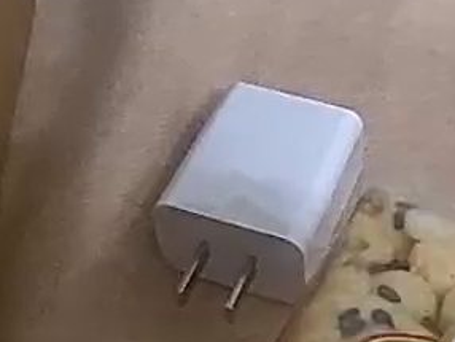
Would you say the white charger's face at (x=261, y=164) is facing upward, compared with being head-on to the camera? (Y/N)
Y

